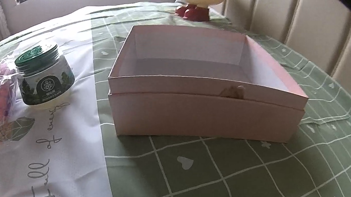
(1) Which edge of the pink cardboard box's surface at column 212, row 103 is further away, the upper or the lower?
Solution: the lower edge
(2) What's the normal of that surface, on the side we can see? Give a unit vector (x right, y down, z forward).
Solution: (0.06, 0.53, -0.85)
